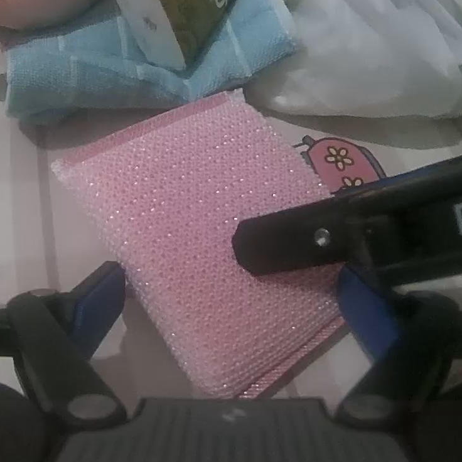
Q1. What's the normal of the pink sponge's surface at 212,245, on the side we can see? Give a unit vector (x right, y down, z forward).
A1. [0.22, -0.40, -0.89]

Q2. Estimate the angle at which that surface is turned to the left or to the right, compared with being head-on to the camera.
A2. 12 degrees to the right

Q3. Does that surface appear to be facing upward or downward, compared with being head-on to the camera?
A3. upward

